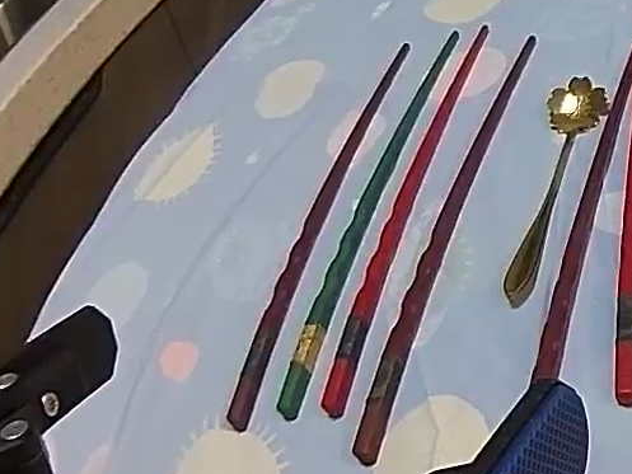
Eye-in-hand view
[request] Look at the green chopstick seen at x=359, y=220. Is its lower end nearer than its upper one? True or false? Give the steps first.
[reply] Ends: lower x=284, y=418; upper x=457, y=31
Axis, upper to lower (right, down, forward): x=-0.39, y=0.72, z=-0.57
Result: True.
